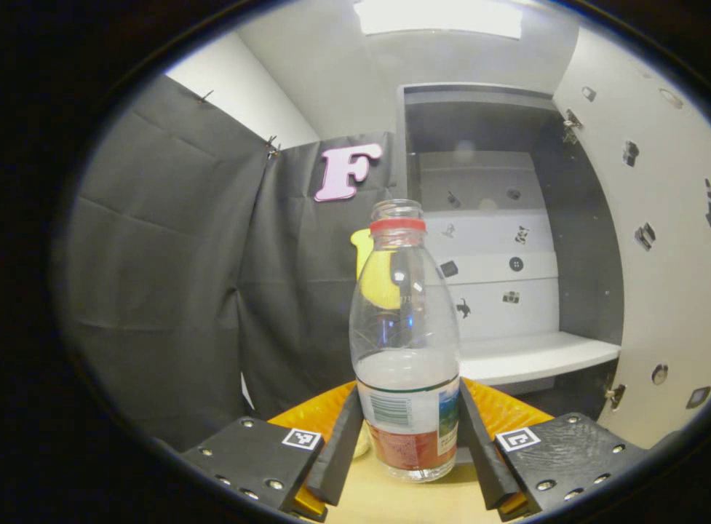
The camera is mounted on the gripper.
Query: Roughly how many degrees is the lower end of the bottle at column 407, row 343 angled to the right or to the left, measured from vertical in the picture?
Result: right by 5 degrees
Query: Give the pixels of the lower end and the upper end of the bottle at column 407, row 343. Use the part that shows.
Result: column 420, row 482 and column 397, row 199
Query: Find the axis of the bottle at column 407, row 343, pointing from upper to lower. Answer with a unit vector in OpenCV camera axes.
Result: [0.01, 0.97, -0.25]
